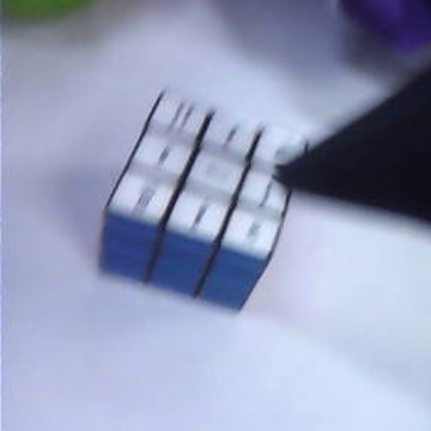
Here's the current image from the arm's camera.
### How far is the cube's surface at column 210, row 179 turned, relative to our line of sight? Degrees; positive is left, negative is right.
-11

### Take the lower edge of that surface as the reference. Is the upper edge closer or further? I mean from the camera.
Further.

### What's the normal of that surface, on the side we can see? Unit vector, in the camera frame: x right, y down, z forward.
[0.17, -0.46, -0.87]

